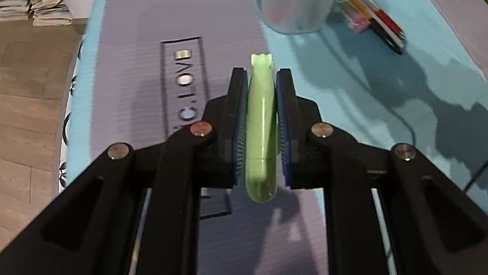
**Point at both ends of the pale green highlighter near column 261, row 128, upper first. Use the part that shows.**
column 262, row 54 and column 260, row 202

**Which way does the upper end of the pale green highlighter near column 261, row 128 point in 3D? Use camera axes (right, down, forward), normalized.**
[0.04, -0.97, 0.24]

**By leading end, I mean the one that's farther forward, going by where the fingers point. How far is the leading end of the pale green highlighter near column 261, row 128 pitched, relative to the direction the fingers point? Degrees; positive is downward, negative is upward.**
-33

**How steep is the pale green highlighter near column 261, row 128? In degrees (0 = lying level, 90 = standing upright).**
3°

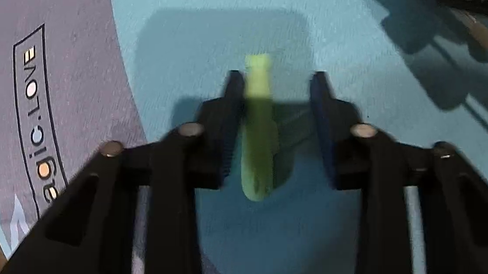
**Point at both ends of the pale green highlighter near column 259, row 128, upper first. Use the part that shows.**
column 259, row 53 and column 259, row 201

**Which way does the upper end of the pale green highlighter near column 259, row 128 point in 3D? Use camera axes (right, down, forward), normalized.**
[0.02, -1.00, 0.08]

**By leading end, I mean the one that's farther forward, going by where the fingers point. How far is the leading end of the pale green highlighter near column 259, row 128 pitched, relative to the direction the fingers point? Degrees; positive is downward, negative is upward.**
-43

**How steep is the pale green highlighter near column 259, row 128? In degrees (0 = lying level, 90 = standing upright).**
2°

